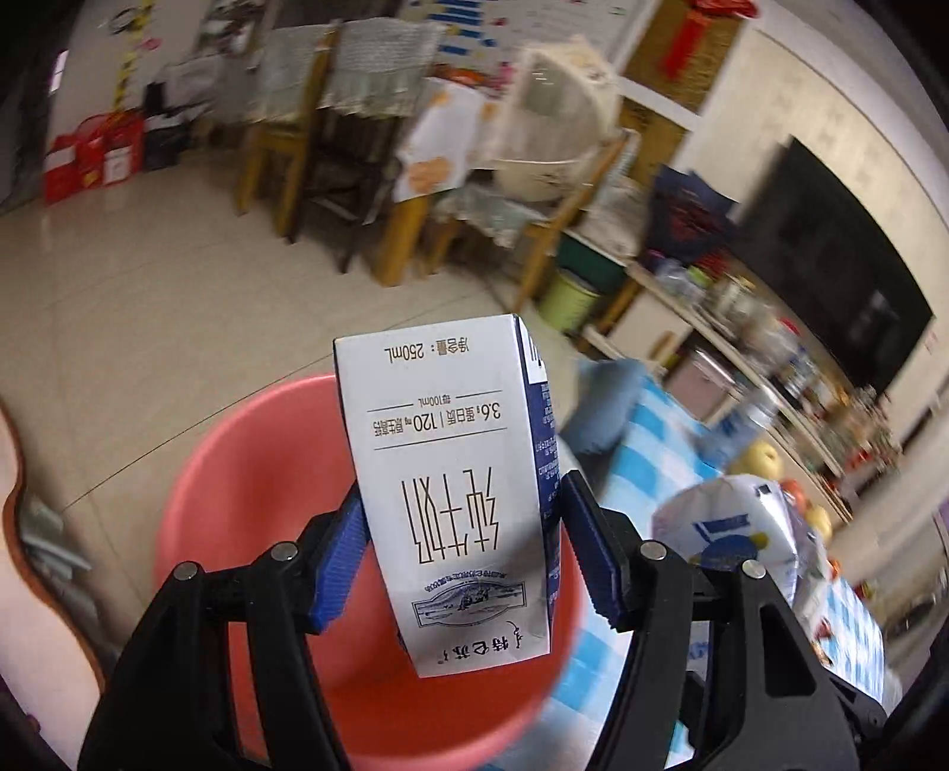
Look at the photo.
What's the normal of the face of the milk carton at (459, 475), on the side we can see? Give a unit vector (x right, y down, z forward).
x=0.16, y=0.02, z=-0.99
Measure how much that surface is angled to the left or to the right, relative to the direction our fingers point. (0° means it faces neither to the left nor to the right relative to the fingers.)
Right by 8 deg
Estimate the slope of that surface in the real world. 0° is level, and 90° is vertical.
49 deg
